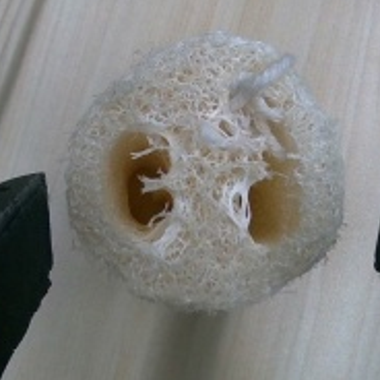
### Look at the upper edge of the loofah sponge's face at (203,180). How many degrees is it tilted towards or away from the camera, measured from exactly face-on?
Towards the camera by 6 degrees

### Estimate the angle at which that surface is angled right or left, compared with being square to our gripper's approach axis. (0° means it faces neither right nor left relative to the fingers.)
Left by 3 degrees

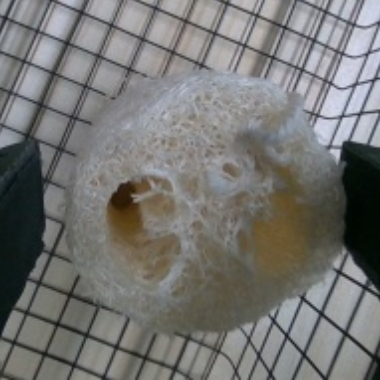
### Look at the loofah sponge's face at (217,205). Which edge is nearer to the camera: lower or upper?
The upper edge

